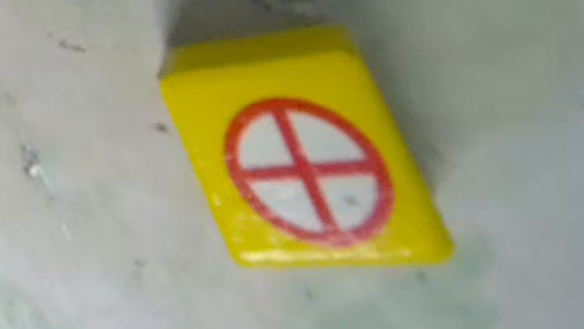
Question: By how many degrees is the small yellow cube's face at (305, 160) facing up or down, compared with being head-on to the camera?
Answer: 17° down

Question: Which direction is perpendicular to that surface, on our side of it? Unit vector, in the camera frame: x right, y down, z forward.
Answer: x=-0.06, y=0.30, z=-0.95

